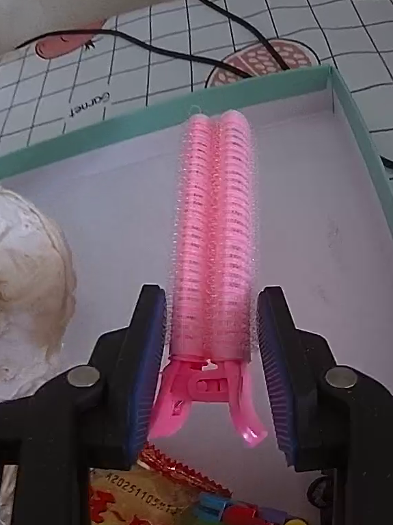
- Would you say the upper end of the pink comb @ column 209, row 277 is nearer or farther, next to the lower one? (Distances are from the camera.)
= Farther.
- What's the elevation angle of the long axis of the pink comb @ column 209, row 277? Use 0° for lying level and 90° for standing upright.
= 6 degrees.
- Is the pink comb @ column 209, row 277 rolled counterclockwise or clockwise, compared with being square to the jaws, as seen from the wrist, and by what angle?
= Clockwise by 4 degrees.
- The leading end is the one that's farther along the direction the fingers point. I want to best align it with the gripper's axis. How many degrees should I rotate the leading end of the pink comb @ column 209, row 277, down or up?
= Turn it down by 50 degrees.
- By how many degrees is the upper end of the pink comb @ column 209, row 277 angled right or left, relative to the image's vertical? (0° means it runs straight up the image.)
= Right by 3 degrees.
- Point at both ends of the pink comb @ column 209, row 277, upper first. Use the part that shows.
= column 217, row 110 and column 200, row 443
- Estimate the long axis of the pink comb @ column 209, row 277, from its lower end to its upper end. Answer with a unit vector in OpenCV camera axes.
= [0.06, -0.96, 0.26]
